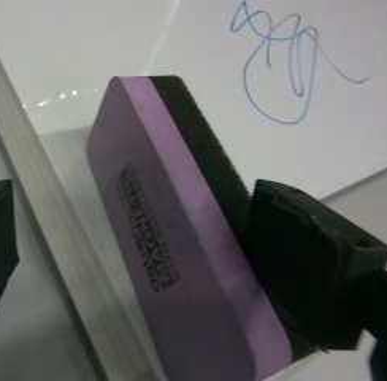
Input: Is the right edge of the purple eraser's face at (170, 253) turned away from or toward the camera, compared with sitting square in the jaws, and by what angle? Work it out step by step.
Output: Normal (right, down, forward): x=-0.75, y=0.11, z=-0.65
Line between the fingertips: x=0.97, y=0.00, z=0.26
Result: 63 degrees toward
